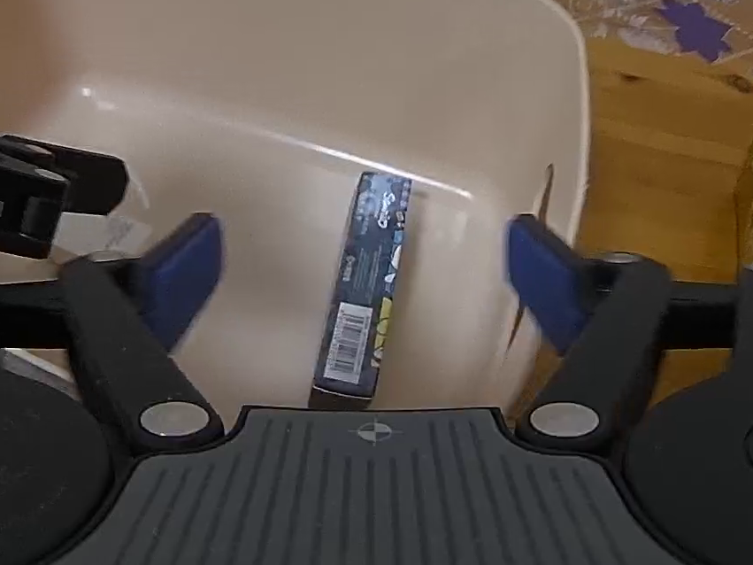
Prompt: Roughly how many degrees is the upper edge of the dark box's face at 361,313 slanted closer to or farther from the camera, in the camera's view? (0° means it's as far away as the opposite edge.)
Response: farther by 31°

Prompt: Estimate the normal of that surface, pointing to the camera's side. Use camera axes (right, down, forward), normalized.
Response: x=0.00, y=-0.56, z=-0.83

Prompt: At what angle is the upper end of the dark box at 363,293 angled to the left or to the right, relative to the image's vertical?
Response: right by 11°

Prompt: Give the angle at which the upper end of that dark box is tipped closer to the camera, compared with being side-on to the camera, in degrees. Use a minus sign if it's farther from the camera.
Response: -33

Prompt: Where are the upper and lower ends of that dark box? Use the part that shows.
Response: 387,173 and 338,412

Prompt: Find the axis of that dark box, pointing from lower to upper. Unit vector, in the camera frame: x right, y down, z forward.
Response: x=0.15, y=-0.82, z=0.55

